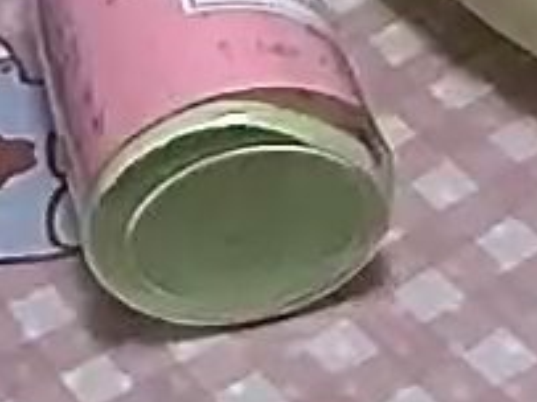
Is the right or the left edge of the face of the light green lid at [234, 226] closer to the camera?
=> Left
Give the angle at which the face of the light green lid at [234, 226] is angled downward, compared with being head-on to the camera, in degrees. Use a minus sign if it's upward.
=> 46
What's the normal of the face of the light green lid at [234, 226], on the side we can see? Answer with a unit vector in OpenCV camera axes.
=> [0.24, 0.69, -0.68]
